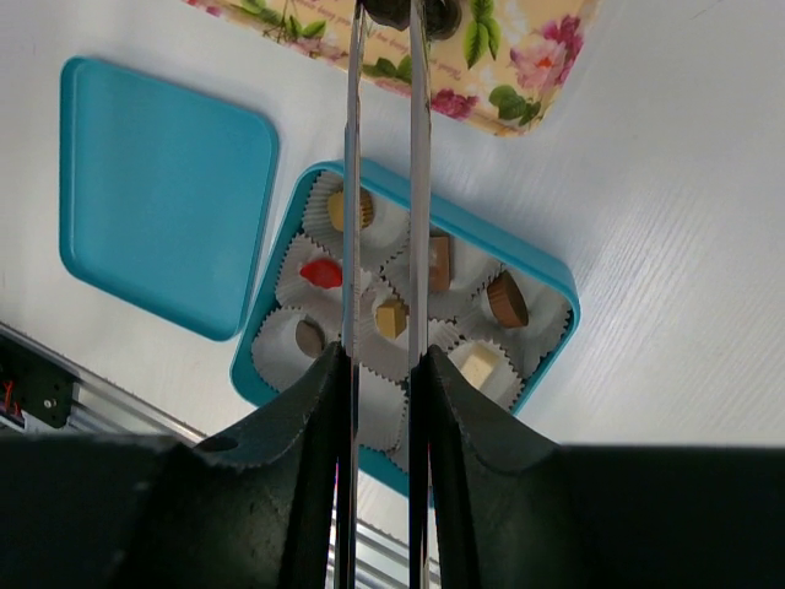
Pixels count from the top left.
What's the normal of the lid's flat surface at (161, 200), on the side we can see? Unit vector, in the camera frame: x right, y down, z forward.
[-0.29, 0.30, -0.91]
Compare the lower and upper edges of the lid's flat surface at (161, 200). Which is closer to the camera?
upper
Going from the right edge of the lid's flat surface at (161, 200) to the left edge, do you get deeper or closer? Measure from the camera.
deeper
